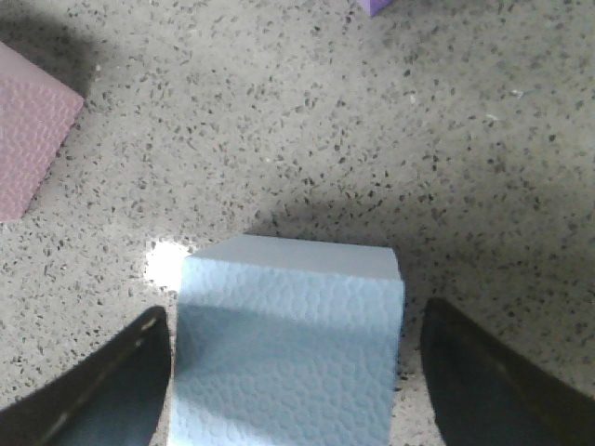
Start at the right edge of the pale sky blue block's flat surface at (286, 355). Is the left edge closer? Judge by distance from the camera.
no
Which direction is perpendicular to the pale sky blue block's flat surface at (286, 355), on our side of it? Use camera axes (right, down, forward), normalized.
[-0.13, 0.05, -0.99]
